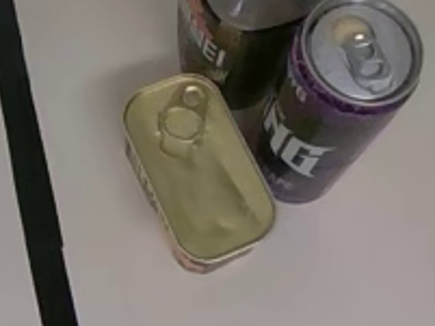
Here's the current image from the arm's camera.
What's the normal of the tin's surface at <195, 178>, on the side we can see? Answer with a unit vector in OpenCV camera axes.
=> (0.06, -0.27, -0.96)
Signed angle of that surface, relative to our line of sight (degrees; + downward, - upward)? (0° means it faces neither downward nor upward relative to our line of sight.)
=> -14
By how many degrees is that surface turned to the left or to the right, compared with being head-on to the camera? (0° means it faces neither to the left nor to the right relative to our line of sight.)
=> To the right by 2°.
